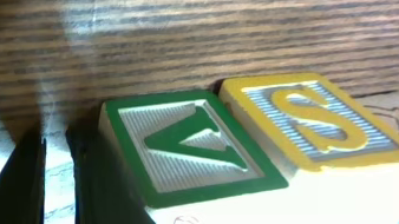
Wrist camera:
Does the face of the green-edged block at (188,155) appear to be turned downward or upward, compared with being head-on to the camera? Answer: Up
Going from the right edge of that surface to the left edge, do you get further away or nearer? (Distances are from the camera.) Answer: Nearer
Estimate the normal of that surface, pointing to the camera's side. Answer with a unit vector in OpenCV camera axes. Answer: x=0.29, y=-0.65, z=-0.70
